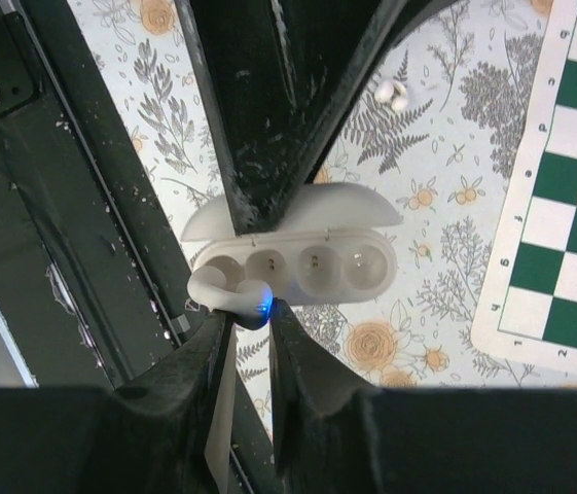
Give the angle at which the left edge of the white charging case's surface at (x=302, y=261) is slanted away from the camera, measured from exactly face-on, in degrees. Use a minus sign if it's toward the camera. -10
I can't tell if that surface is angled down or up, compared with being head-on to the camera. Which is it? down
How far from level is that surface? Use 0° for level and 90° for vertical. 13 degrees
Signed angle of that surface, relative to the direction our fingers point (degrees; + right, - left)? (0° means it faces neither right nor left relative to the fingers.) 5
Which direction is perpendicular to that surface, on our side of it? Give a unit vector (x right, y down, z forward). x=0.14, y=0.24, z=-0.96
